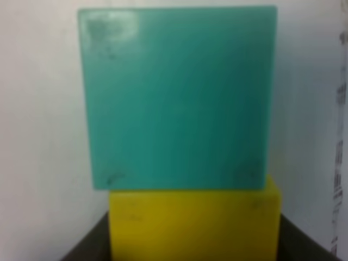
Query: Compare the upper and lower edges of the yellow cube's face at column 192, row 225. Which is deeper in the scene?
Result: lower
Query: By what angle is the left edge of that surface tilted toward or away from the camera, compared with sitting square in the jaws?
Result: 1° away
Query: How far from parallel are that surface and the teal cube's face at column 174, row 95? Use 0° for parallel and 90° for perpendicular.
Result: 2°
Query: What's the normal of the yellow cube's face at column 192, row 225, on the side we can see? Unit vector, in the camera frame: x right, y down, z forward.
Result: [-0.01, 0.26, -0.97]
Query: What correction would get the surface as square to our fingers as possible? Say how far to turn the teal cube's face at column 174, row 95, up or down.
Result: turn it 6° down
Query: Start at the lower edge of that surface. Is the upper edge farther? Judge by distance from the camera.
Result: no
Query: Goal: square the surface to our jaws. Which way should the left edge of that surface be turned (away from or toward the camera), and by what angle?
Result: 0°
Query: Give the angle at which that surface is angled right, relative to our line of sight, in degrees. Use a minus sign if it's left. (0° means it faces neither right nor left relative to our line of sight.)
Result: 0
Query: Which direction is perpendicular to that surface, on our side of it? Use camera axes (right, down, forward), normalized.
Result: [0.01, 0.28, -0.96]
